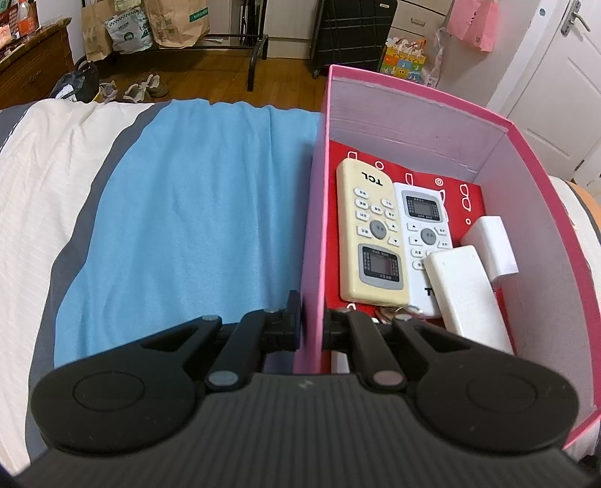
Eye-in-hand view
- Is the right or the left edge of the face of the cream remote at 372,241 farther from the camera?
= right
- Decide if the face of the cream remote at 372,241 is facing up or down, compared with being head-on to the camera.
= up
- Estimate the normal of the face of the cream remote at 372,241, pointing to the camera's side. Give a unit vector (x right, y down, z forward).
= x=0.35, y=-0.38, z=-0.86
